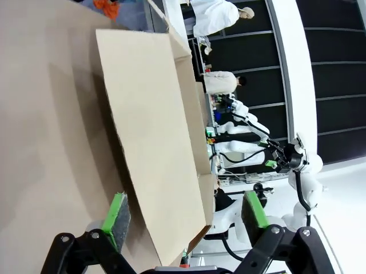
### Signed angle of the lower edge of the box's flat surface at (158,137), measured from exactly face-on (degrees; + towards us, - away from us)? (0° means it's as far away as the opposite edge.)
3

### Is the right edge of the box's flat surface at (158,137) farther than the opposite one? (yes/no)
yes

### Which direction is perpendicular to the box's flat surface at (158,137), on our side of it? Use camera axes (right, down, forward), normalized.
[0.80, -0.04, -0.59]

